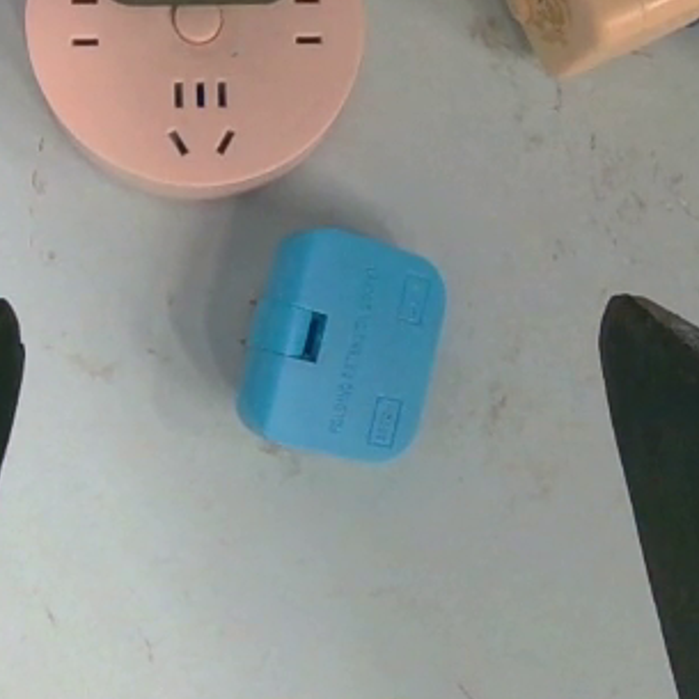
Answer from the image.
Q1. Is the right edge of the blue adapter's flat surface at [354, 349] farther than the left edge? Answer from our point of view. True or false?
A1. True.

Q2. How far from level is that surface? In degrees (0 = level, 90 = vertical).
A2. 15°.

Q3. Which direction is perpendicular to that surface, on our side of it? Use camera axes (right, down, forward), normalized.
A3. (0.42, 0.05, -0.91)

